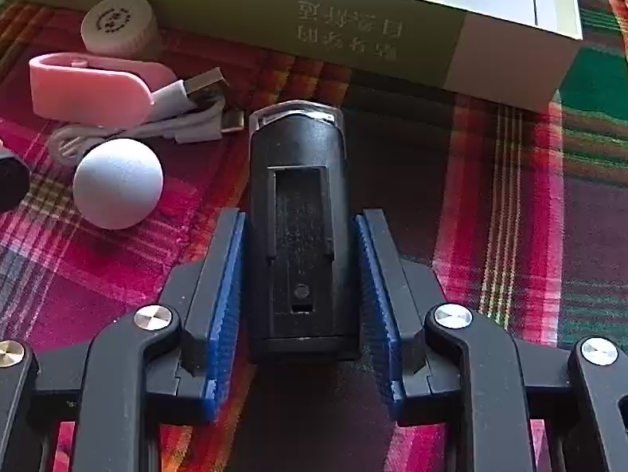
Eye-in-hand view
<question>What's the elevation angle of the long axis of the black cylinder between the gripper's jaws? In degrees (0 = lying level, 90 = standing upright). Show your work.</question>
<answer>Ends: upper (297, 101); lower (301, 362)
Axis, lower to upper (right, down, forward): x=-0.03, y=-0.95, z=0.31
Up: x=0.01, y=-0.39, z=-0.92
Result: 5 deg.</answer>
